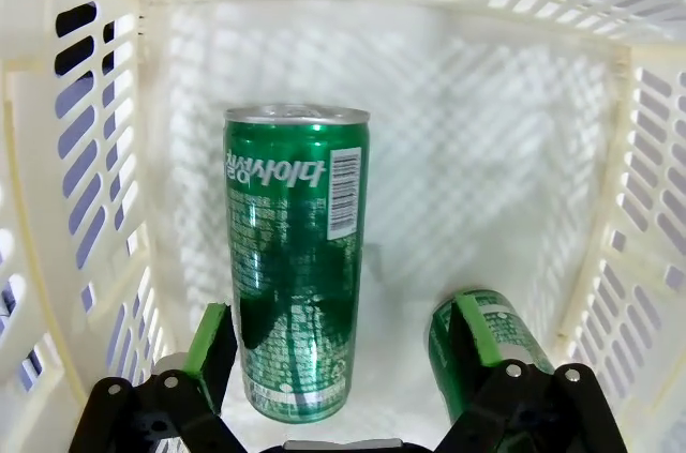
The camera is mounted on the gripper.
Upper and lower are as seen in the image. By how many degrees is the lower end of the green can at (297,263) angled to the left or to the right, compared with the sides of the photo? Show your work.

Ends: lower (296,422); upper (303,105)
Result: To the left by 1°

